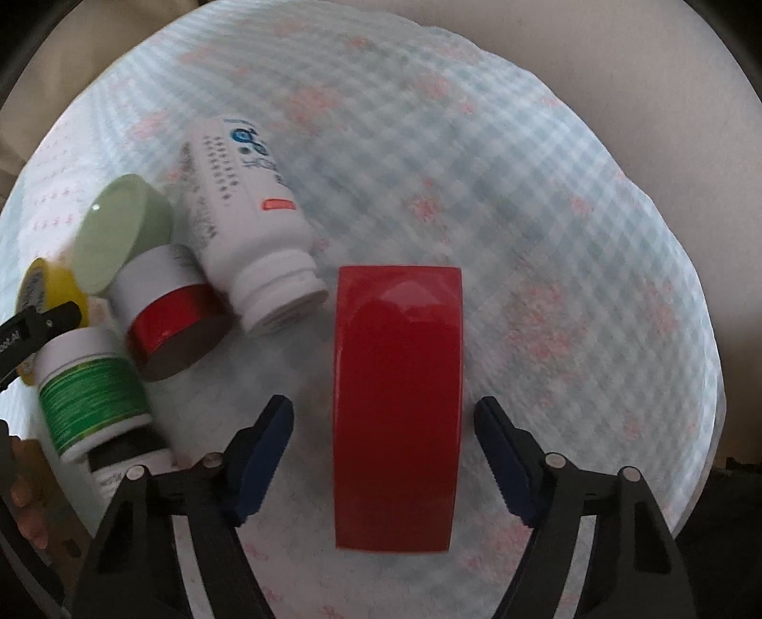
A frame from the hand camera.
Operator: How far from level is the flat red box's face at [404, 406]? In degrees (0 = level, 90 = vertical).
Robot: 2°
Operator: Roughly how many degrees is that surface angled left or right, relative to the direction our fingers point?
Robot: Left by 1°
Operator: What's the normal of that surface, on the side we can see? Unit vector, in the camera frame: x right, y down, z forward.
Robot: (-0.02, -0.18, -0.98)
